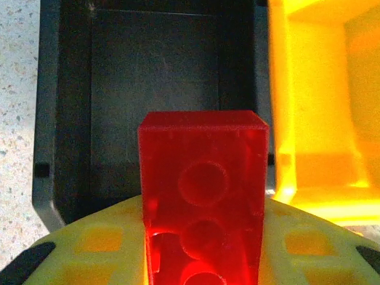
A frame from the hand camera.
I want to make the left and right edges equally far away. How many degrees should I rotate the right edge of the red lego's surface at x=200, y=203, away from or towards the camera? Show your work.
Normal (right, down, forward): [0.01, 0.34, -0.94]
Result: turn it 3 degrees towards the camera
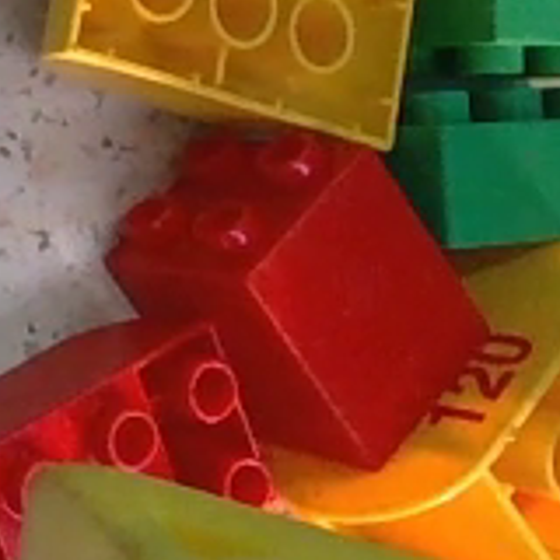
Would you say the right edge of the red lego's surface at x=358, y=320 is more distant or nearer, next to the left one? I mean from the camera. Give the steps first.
Normal (right, down, forward): [0.70, 0.07, -0.71]
Result: more distant
